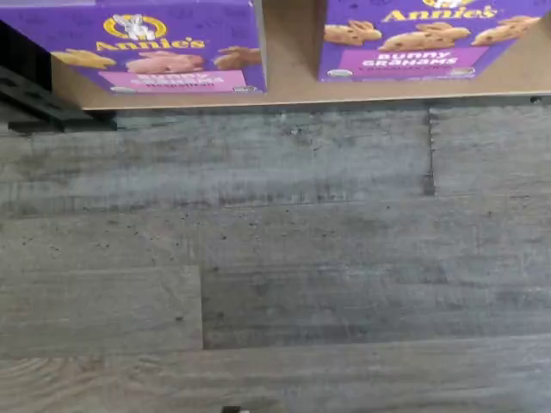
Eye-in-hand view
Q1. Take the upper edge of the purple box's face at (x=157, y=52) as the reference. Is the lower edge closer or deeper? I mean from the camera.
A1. deeper

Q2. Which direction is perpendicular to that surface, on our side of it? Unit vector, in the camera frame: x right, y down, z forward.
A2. x=0.03, y=1.00, z=-0.02

